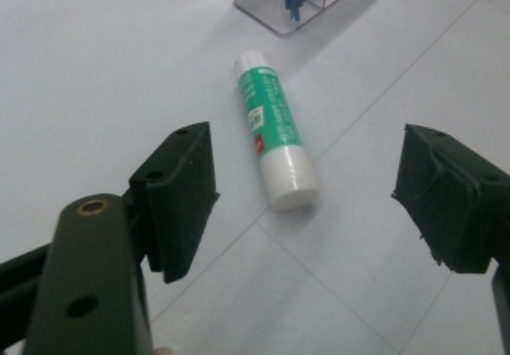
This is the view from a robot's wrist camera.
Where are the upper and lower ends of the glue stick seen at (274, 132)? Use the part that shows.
(247, 52) and (299, 206)
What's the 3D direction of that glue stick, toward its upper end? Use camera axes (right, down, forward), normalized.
[-0.25, -0.86, 0.44]
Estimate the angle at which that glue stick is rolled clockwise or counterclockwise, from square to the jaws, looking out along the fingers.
22° CCW.
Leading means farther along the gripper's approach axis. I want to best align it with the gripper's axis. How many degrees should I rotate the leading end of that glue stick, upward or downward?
Turn it 47° down.
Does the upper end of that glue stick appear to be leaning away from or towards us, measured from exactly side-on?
Away.
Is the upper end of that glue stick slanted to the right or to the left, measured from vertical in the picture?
Left.
